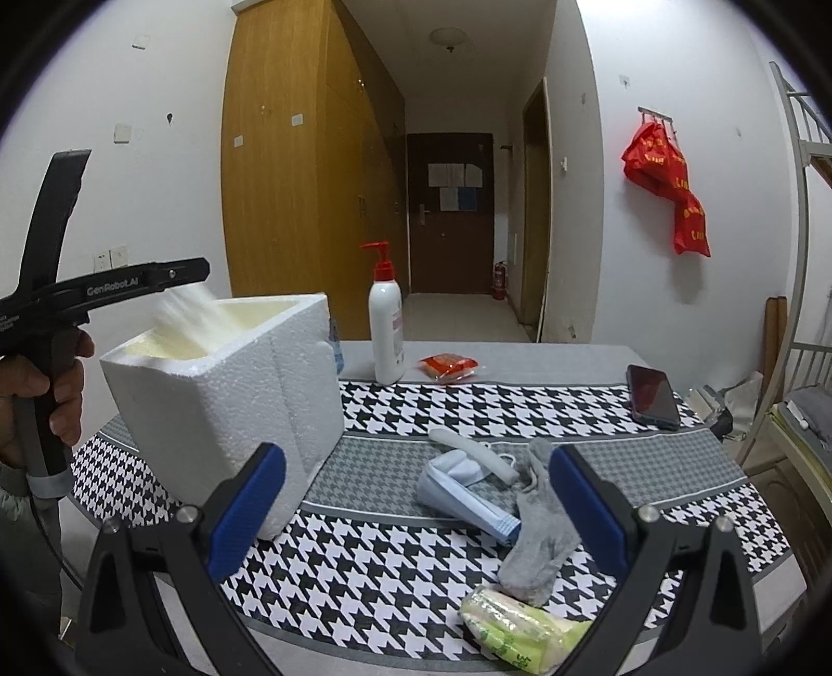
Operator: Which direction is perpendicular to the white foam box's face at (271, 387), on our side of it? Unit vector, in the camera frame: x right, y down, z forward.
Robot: [0.98, 0.04, -0.20]
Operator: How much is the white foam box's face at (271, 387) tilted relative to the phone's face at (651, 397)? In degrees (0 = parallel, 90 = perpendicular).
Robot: 90°
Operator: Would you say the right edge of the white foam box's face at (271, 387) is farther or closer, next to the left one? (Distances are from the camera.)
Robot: Farther
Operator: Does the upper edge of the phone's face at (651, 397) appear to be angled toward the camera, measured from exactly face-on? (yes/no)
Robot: No
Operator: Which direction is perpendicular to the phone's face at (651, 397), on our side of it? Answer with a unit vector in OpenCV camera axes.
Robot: [-0.05, -0.92, -0.38]
